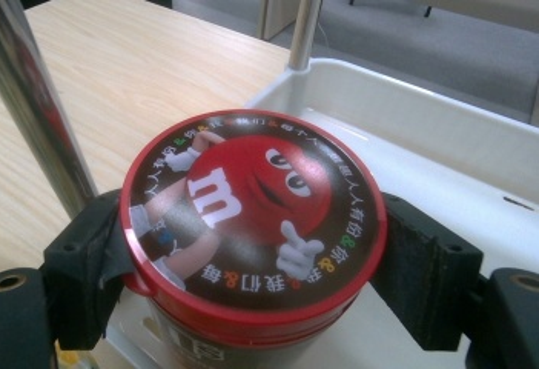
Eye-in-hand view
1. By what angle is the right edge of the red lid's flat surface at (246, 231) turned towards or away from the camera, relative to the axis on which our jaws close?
1 degree away
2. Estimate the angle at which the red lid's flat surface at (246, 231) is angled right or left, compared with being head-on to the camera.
7 degrees right
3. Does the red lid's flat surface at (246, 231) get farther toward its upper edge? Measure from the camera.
Yes
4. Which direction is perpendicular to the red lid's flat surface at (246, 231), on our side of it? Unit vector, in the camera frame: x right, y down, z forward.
x=0.16, y=-0.60, z=-0.78
